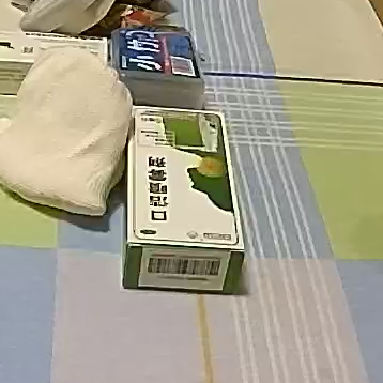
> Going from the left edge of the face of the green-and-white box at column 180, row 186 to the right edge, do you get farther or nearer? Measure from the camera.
Farther
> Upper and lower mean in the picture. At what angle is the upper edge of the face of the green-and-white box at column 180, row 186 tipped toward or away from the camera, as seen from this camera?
50° away
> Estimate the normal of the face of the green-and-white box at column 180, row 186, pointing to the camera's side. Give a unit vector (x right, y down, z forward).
[0.14, -0.76, -0.63]
